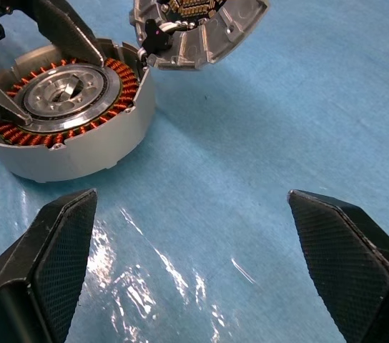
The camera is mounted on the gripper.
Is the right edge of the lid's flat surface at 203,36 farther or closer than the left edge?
closer
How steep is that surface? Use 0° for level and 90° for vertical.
51°
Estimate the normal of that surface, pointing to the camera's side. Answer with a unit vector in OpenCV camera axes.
x=-0.55, y=0.08, z=-0.83
